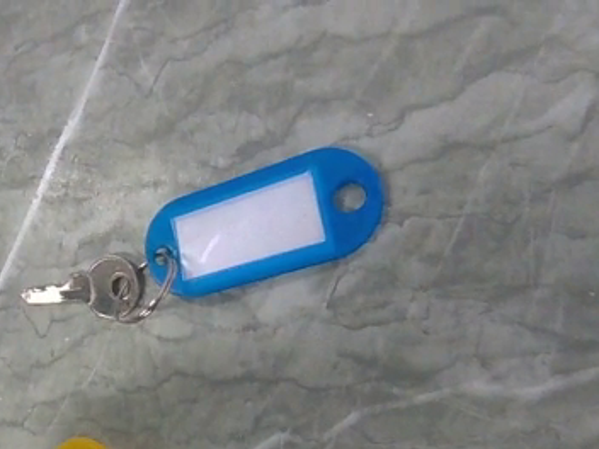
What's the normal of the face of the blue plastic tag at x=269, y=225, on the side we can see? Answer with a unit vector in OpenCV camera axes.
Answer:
x=-0.18, y=-0.21, z=-0.96
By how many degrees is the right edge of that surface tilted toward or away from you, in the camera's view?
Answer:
Toward me by 13 degrees
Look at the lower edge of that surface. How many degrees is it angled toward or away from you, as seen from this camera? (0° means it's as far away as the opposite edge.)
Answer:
Toward me by 12 degrees
